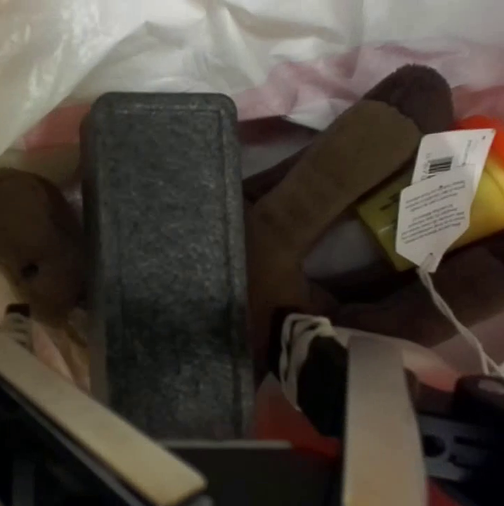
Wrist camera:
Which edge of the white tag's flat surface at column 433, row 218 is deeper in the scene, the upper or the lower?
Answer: Lower.
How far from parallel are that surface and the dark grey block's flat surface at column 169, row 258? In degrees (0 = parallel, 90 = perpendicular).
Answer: 20°.
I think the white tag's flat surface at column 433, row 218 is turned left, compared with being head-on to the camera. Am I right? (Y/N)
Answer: N
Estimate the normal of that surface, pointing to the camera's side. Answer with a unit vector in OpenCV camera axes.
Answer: x=0.41, y=0.25, z=-0.88
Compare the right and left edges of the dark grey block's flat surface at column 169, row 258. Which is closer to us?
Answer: Left.
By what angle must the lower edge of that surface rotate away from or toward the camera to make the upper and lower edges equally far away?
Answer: Turn it 5° away from the camera.
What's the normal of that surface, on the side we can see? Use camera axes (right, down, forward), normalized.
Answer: x=0.41, y=-0.10, z=-0.91
